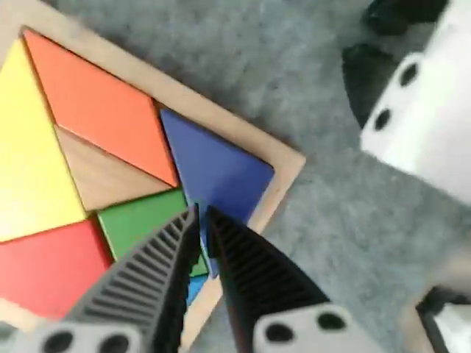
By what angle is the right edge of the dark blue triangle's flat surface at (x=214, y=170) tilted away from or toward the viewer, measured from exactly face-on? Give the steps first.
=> Normal (right, down, forward): [0.01, 0.21, -0.98]
Result: 3° toward.
